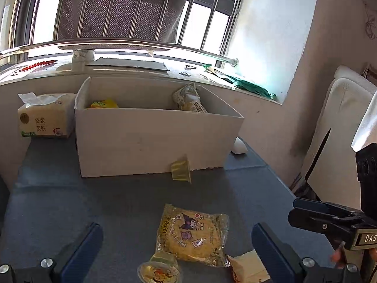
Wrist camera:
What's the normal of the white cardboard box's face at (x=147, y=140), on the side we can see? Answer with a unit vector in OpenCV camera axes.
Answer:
[0.38, 0.54, -0.75]
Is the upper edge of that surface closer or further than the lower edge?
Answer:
closer
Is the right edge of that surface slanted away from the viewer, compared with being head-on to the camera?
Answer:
yes
